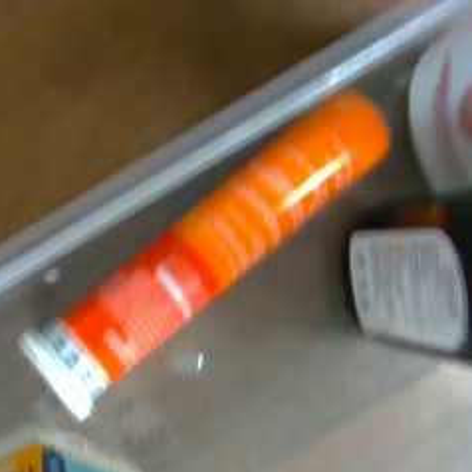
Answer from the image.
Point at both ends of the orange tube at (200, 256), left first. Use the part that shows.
(51, 387) and (373, 104)
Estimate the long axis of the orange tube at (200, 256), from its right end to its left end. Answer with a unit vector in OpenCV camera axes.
x=-0.70, y=0.62, z=-0.36
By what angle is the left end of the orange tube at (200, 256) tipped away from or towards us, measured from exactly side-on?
20 deg towards
